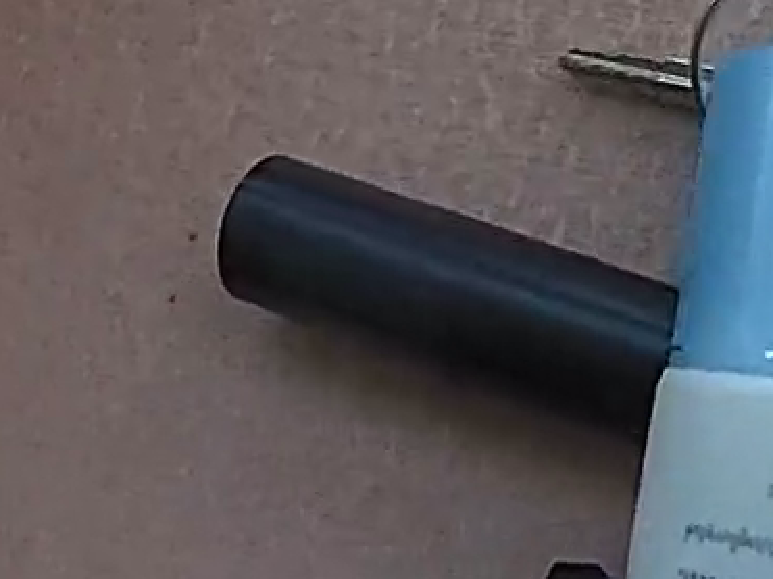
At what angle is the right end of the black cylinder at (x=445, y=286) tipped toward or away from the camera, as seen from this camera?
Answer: toward by 26 degrees
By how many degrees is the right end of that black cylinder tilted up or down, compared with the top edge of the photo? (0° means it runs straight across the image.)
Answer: down by 21 degrees
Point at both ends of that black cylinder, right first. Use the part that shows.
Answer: (x=665, y=367) and (x=228, y=202)
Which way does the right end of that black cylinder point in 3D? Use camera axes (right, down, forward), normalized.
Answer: x=0.83, y=0.31, z=-0.46
